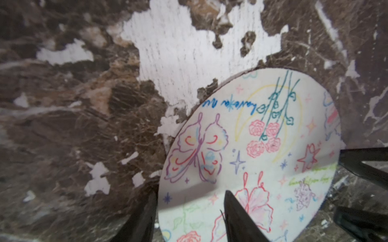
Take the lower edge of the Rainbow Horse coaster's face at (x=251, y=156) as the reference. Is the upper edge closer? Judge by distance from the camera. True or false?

True

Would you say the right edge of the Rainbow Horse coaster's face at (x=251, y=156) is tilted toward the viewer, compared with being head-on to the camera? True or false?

False

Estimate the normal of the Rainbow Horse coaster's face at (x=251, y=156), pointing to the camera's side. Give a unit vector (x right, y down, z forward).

x=0.26, y=0.27, z=-0.93

